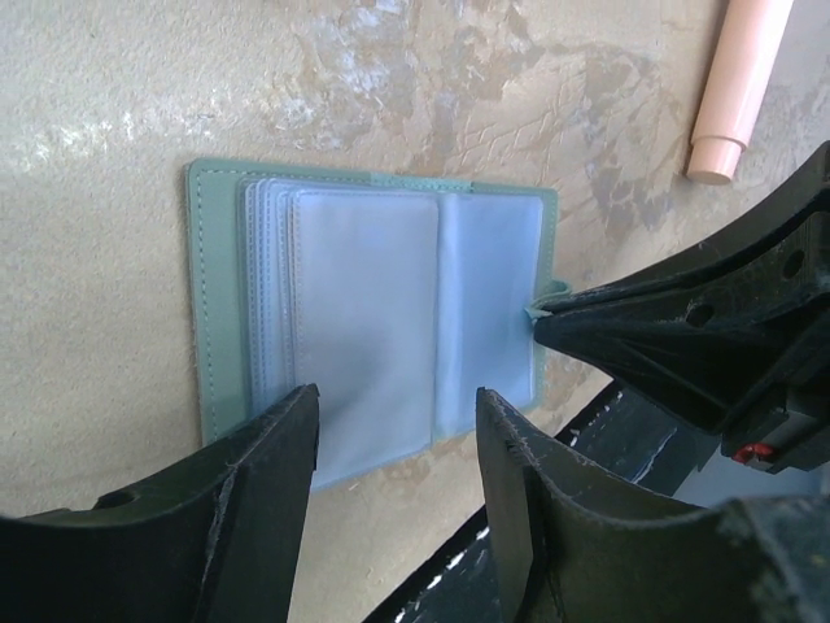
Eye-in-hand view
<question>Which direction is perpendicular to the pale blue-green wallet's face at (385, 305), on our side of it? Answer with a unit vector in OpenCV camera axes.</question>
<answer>x=0.62, y=0.16, z=-0.77</answer>
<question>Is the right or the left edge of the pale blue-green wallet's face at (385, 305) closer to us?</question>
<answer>The left edge.</answer>
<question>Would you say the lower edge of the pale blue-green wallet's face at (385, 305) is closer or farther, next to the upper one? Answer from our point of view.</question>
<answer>Farther.</answer>
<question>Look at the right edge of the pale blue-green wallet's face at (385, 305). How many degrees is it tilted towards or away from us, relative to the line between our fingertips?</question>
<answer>38° away from us.</answer>
